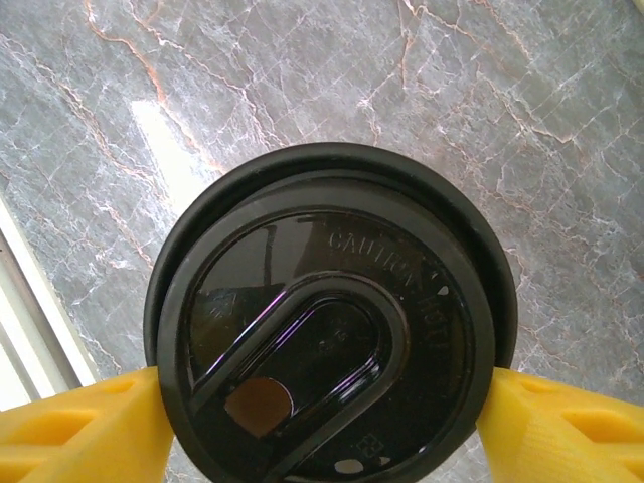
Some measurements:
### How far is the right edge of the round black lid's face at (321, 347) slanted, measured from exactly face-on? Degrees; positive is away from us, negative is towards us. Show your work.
Normal (right, down, forward): (-0.03, 0.17, -0.98)
Result: -2

